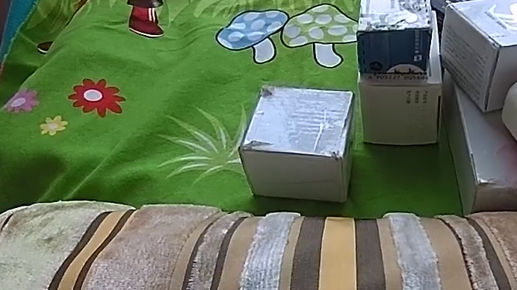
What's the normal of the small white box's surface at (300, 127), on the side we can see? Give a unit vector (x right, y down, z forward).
[-0.18, -0.64, -0.75]

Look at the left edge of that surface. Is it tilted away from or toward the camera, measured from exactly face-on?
Away

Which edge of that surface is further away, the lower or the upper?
Upper

